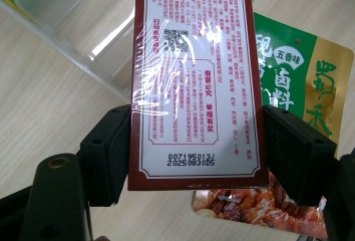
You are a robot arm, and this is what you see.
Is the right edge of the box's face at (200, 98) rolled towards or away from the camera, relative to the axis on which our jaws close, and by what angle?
6 degrees away.
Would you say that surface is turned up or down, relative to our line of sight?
Up.
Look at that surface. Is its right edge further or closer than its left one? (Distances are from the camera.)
Further.
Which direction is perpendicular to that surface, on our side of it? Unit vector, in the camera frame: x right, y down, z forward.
(0.08, -0.21, -0.97)
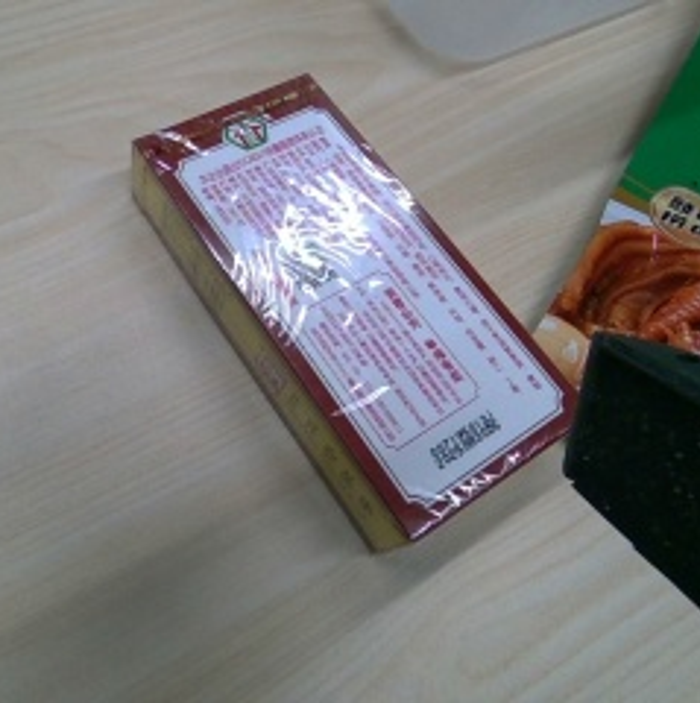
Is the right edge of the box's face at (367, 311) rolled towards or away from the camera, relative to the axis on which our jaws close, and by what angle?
5 degrees away.
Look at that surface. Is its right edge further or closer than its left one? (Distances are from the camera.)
Further.
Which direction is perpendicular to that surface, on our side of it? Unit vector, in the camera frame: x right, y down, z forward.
(0.29, -0.40, -0.87)
